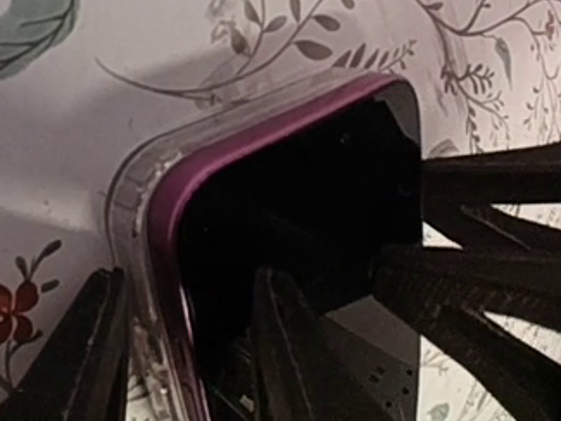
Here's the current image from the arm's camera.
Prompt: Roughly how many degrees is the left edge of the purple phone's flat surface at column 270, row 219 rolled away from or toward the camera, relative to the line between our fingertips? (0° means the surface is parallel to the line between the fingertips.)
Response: toward the camera by 36 degrees

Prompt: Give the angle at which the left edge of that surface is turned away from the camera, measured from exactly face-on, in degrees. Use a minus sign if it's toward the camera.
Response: -45

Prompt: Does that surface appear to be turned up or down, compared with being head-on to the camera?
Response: down

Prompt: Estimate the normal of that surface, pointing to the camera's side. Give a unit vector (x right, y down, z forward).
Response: x=0.71, y=0.20, z=-0.68

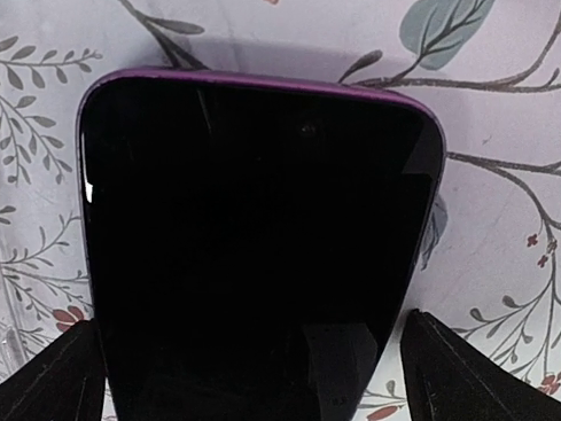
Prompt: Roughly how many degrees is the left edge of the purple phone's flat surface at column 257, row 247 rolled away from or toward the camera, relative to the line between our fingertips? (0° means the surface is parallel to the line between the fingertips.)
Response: away from the camera by 1 degree

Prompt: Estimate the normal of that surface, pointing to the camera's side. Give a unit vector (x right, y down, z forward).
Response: x=0.06, y=0.45, z=-0.89

